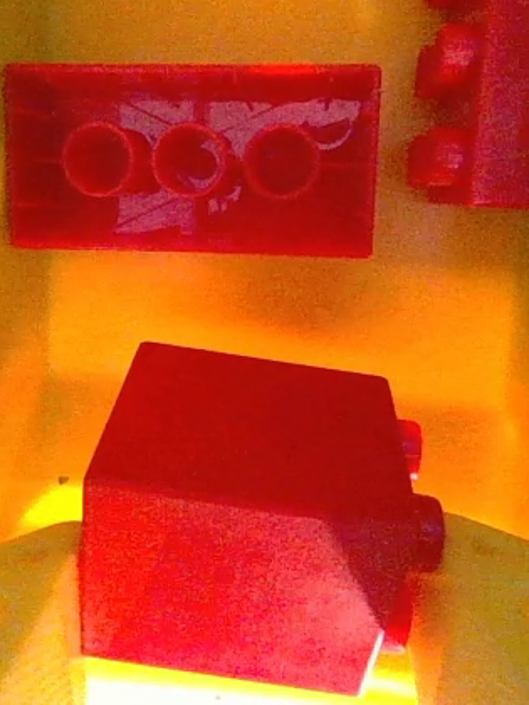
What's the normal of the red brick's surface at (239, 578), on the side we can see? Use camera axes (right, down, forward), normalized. x=-0.01, y=0.41, z=-0.91
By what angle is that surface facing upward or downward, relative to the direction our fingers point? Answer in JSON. {"direction": "up", "degrees": 6}
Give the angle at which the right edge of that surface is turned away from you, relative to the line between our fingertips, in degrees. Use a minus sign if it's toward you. -2
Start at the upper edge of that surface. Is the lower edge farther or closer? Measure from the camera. Farther
